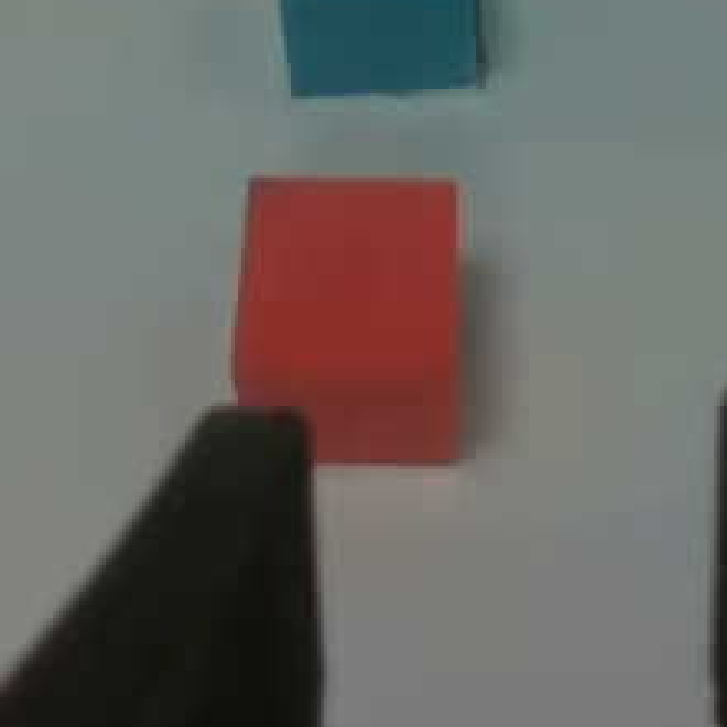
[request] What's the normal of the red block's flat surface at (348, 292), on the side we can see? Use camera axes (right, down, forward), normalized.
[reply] (-0.04, -0.41, -0.91)
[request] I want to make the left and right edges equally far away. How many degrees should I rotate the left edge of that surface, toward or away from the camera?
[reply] turn it 3 degrees toward the camera
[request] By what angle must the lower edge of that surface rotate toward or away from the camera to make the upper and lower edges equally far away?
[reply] turn it 26 degrees away from the camera
